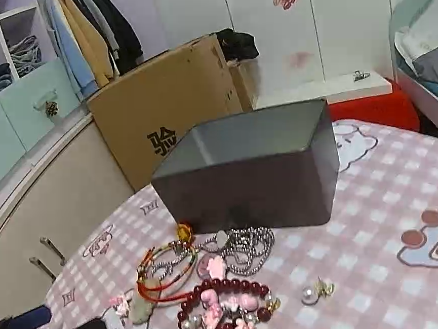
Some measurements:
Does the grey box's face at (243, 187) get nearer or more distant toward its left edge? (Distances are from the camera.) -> more distant
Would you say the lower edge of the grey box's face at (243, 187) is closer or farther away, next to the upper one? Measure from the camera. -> farther away
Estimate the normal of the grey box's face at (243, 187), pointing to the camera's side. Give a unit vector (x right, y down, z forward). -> (-0.36, 0.56, -0.75)
